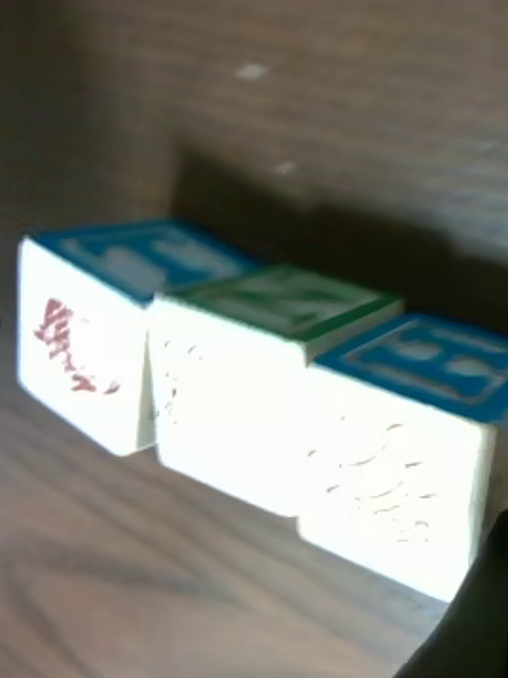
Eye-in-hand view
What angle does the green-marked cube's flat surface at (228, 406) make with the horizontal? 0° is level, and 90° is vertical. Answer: 2°
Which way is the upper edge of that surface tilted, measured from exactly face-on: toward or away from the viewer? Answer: toward
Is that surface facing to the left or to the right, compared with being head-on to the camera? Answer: left
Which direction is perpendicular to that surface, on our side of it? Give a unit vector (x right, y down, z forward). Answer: [-0.66, 0.29, -0.69]
